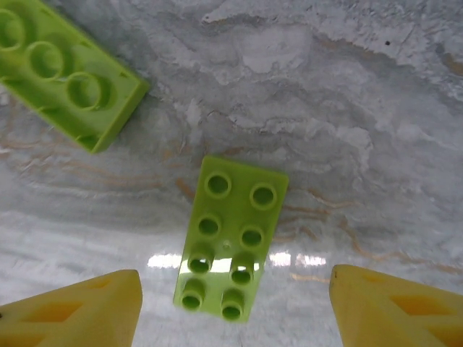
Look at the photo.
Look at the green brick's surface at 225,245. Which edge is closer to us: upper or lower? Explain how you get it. Normal (right, down, forward): [-0.08, 0.21, -0.97]
Result: the upper edge
